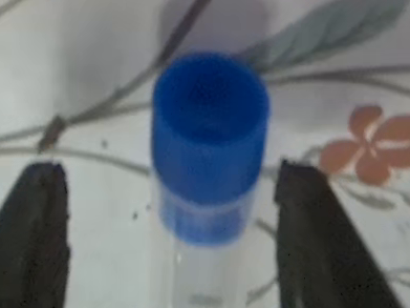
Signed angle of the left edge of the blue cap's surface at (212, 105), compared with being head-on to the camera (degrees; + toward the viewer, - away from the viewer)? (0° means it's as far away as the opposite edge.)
-2
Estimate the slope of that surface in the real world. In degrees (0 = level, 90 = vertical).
71°.
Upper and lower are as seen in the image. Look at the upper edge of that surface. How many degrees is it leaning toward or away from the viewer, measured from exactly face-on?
Away from the viewer by 24°.
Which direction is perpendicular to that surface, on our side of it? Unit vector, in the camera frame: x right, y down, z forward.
(-0.04, -0.36, -0.93)
